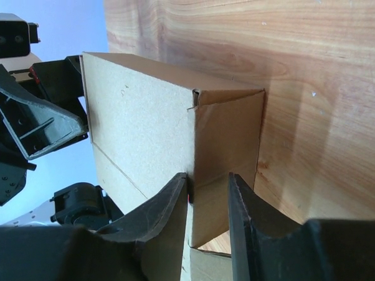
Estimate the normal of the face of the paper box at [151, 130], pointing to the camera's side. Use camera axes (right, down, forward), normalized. [-0.82, 0.20, -0.54]
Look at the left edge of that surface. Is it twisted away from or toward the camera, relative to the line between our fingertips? away
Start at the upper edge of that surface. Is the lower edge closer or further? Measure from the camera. further
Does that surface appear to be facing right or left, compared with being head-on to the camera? left
